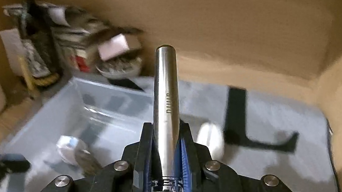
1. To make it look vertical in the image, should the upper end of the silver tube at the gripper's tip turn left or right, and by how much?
0 degrees.
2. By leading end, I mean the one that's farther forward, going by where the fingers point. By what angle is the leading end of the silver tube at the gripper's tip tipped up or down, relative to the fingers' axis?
37 degrees up.
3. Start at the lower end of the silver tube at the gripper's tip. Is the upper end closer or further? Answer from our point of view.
Further.
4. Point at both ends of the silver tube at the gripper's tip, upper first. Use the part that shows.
(166, 45) and (166, 177)
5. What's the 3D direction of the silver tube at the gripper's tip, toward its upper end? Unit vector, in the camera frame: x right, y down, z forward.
x=-0.01, y=-0.82, z=0.57
